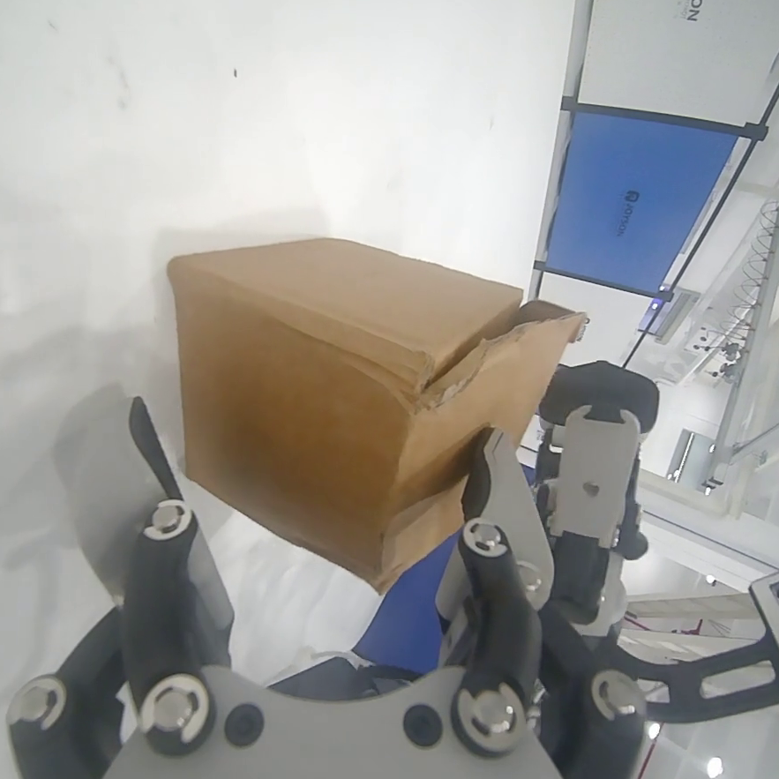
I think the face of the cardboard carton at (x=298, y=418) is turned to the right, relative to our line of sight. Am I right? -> Nope.
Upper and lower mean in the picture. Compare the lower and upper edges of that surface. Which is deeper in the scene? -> Lower.
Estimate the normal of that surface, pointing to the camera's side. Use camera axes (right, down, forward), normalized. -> (-0.42, 0.29, -0.86)
